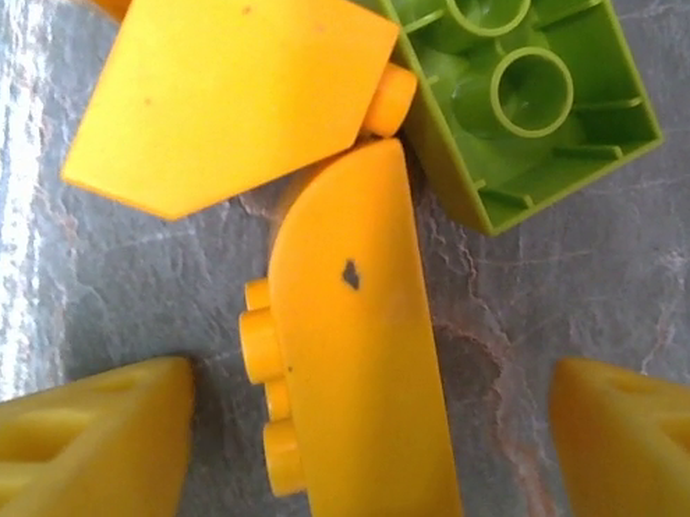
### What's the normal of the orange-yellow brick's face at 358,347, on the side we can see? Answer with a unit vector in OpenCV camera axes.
x=0.14, y=0.22, z=-0.97

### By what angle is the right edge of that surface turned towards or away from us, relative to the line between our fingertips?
away from us by 11 degrees

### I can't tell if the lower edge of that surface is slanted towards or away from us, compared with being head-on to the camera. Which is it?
away from us

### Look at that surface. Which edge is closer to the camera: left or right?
the left edge

